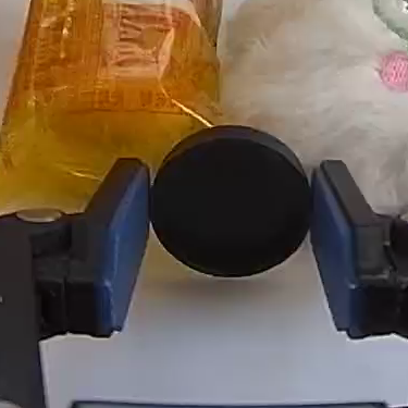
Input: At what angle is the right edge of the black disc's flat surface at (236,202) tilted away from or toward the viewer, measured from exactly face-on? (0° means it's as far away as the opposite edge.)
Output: toward by 3°
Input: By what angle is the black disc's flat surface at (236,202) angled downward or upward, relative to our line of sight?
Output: down by 18°
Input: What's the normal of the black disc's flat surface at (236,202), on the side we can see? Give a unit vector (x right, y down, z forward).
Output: (-0.09, 0.31, -0.95)
